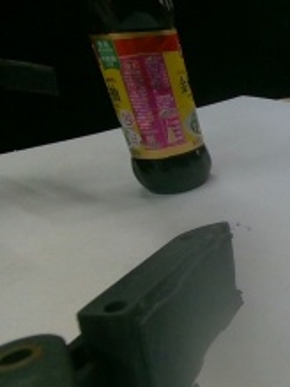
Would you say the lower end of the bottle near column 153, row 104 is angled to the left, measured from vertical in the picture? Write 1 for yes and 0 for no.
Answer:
0
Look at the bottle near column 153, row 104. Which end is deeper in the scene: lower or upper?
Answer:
the lower end
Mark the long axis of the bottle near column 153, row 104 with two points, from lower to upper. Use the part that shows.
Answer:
column 176, row 193 and column 125, row 0
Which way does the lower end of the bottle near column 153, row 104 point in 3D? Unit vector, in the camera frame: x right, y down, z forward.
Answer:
(0.23, 0.91, 0.33)
